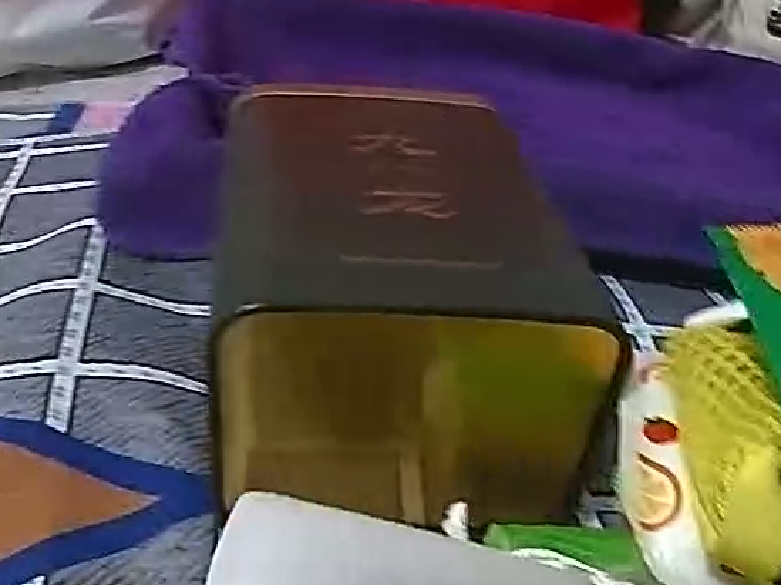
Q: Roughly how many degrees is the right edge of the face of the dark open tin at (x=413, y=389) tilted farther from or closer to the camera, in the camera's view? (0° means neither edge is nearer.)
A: farther by 9°
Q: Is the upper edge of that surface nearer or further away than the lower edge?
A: nearer
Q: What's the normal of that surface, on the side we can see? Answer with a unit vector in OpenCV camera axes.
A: [0.11, 0.56, -0.82]
